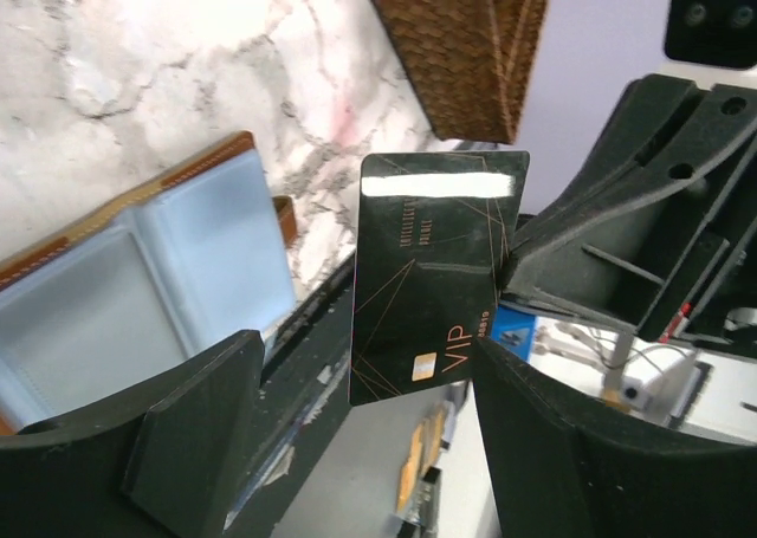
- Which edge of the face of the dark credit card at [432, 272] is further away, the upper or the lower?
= lower
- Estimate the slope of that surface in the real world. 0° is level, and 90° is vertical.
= 42°
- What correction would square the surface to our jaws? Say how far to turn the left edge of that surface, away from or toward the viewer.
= turn it 23° away from the viewer
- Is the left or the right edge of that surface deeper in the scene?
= right
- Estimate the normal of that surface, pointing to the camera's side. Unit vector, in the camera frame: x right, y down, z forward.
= (0.38, 0.43, -0.82)
